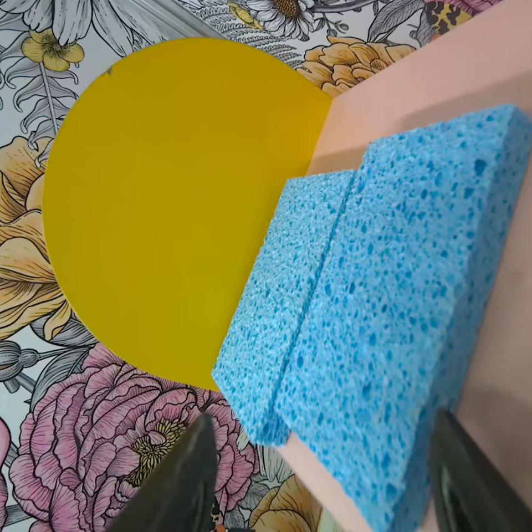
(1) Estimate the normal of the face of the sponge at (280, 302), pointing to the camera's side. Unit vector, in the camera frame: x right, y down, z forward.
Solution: (-0.85, -0.35, -0.39)
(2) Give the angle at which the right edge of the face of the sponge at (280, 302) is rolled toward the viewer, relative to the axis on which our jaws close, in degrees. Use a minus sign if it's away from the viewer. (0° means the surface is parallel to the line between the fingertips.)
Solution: 52
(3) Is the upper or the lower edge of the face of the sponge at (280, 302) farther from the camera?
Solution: Upper.
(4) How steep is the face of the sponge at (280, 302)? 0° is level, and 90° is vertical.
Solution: 0°.
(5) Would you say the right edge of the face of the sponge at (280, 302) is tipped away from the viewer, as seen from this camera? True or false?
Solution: False.
